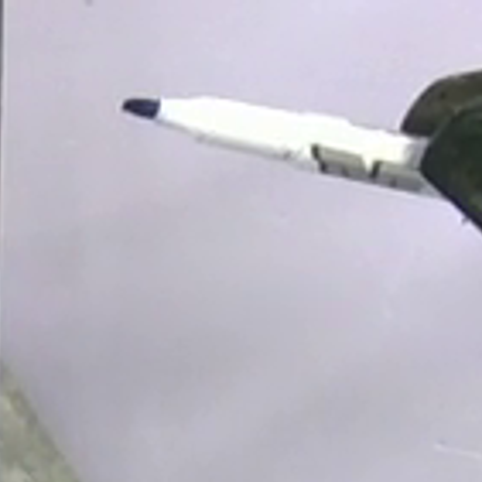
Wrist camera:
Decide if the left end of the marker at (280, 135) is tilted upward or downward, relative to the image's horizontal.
up
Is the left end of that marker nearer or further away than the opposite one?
nearer
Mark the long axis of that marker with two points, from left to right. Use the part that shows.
(125, 101) and (440, 170)
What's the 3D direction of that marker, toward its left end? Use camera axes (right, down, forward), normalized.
(-0.96, -0.23, -0.18)
